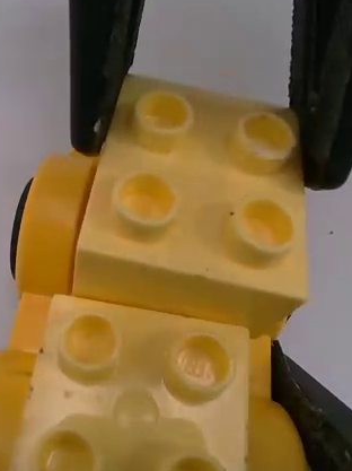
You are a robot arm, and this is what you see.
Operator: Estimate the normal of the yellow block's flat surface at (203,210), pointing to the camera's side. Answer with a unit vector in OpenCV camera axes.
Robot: x=0.18, y=-0.39, z=-0.90
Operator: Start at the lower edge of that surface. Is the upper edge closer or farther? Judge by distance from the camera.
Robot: Farther.
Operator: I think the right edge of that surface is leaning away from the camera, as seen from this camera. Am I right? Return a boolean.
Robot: True
